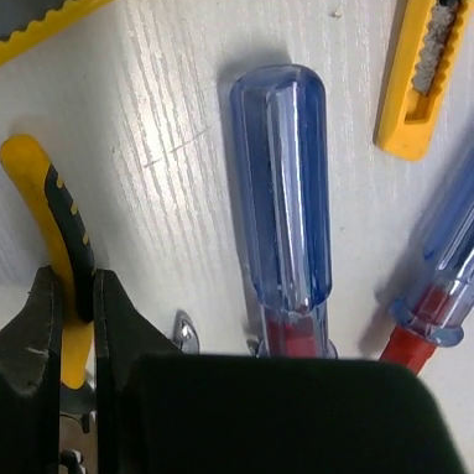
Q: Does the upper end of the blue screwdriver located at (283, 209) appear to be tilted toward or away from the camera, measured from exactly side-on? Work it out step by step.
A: Ends: upper (273, 65); lower (292, 355)
Axis, lower to upper (right, down, forward): (-0.09, -0.83, -0.55)
Result: toward
